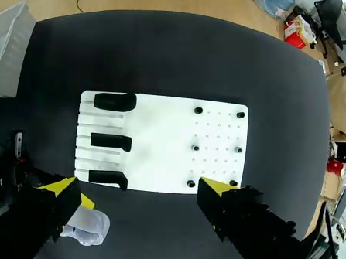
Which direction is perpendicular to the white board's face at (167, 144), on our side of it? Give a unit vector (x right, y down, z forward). [0.12, -0.02, -0.99]
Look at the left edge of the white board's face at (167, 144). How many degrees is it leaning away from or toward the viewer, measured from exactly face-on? toward by 5 degrees
